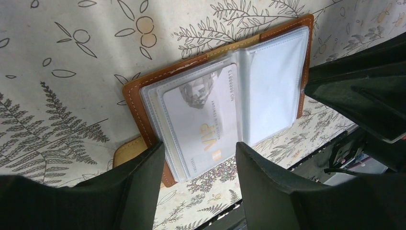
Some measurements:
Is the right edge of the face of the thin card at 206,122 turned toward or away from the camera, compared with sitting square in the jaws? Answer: Away.
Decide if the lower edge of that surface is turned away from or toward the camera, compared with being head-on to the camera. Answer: Away.
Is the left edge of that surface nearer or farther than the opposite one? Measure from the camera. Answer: Nearer.
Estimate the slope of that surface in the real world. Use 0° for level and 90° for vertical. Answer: 3°.
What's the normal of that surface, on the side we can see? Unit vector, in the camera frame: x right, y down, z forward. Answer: x=0.48, y=0.44, z=-0.76
